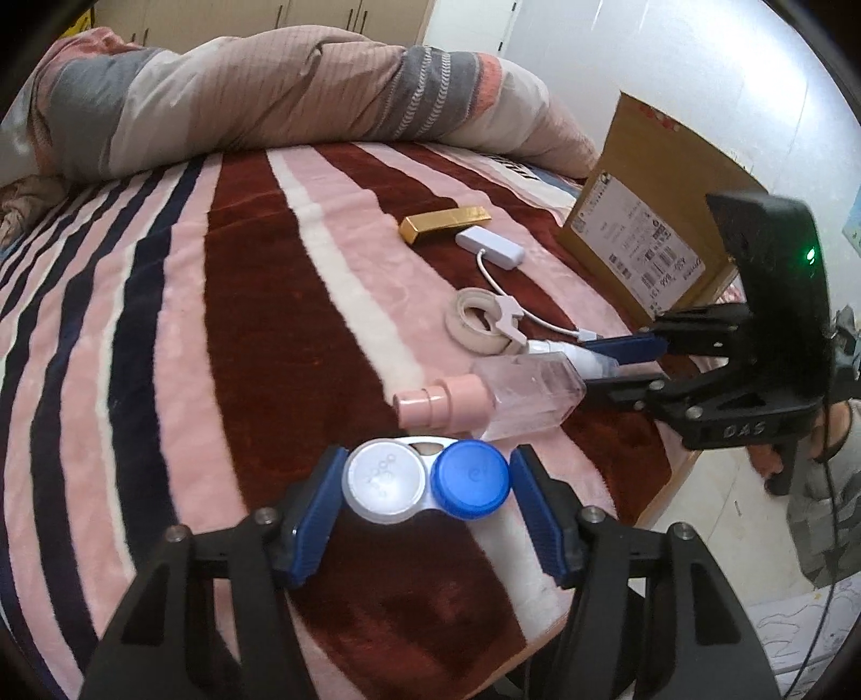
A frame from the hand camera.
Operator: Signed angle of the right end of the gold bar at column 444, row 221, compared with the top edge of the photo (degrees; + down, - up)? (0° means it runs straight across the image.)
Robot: -12
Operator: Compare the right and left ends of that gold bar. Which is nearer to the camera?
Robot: Left
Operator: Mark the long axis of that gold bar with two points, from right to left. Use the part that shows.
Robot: column 490, row 212 and column 399, row 231
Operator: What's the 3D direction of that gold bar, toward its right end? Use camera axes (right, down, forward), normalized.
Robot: [0.75, -0.40, 0.53]
